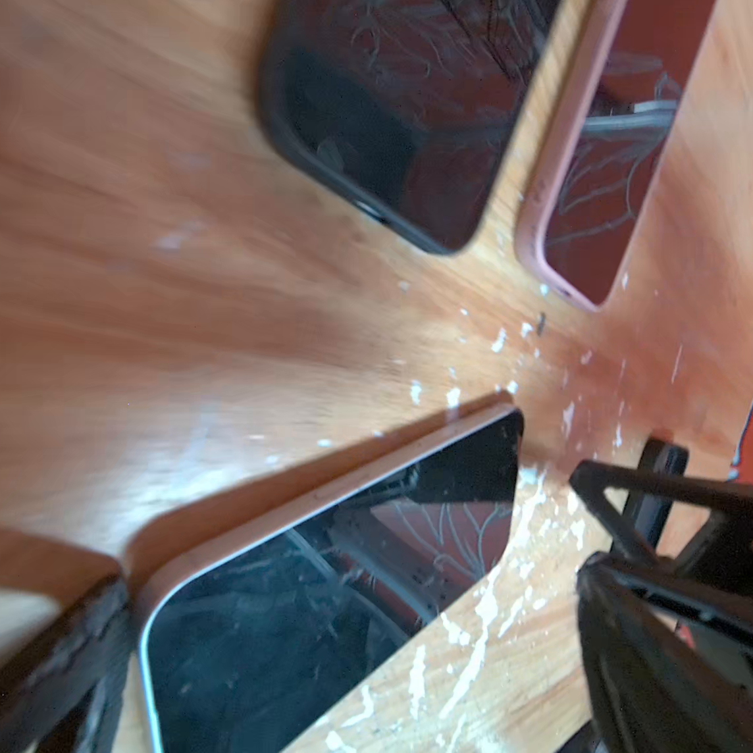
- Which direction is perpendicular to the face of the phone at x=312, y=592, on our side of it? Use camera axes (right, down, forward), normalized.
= x=0.69, y=0.23, z=-0.68
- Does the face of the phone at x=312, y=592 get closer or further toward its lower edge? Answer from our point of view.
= Further
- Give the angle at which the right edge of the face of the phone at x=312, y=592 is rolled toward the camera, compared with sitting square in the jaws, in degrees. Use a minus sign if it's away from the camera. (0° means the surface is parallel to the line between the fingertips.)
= -40
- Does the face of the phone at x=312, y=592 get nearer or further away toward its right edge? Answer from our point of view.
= Further away
